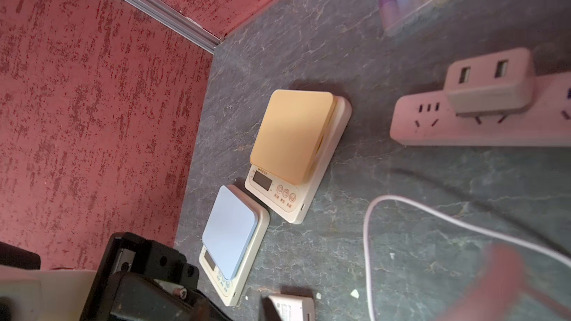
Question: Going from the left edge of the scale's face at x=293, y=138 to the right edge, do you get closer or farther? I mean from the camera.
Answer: Closer

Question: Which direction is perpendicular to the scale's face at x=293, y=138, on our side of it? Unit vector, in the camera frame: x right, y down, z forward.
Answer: [-0.66, -0.23, -0.72]

